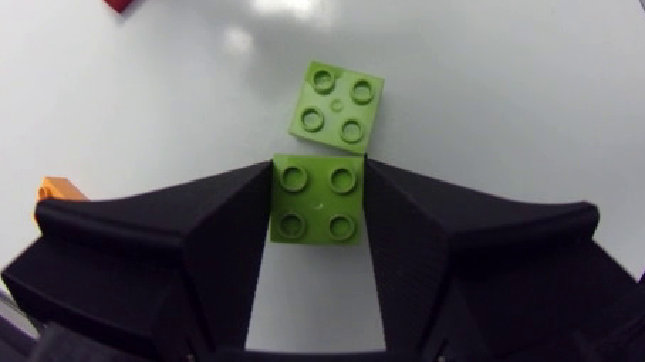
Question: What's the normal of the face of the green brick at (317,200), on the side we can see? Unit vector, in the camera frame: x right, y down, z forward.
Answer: [0.01, 0.10, -1.00]

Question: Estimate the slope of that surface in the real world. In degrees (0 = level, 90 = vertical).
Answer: 6°

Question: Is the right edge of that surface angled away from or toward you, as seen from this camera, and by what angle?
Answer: 0°

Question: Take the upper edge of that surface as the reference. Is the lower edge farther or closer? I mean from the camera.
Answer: farther

